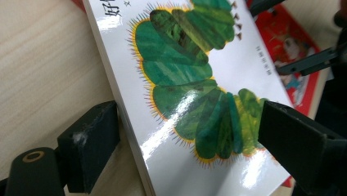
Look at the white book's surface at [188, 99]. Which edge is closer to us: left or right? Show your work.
Normal (right, down, forward): [0.39, -0.21, -0.90]
Result: left
